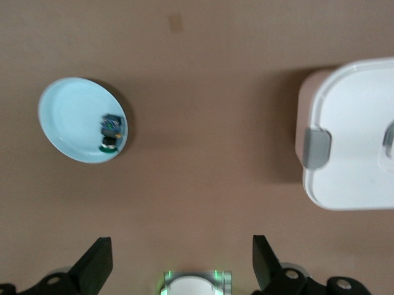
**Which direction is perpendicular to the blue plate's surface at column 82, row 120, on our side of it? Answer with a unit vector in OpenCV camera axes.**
[-0.03, 0.40, -0.92]

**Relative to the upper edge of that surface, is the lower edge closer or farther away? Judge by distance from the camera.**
farther away

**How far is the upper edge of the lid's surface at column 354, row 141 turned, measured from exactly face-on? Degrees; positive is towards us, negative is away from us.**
26

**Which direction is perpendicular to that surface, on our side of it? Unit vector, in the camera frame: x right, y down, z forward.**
[-0.04, 0.41, -0.91]

